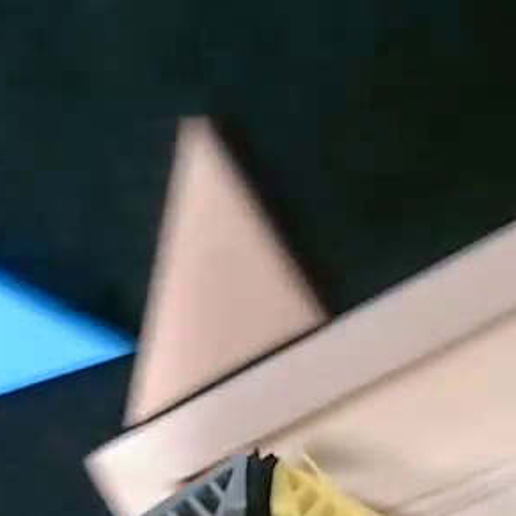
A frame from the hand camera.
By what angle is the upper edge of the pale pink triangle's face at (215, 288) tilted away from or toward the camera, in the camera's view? toward by 7 degrees
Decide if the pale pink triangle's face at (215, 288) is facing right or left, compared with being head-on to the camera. left
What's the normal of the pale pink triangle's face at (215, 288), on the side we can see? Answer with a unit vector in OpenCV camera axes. [-0.18, 0.07, -0.98]
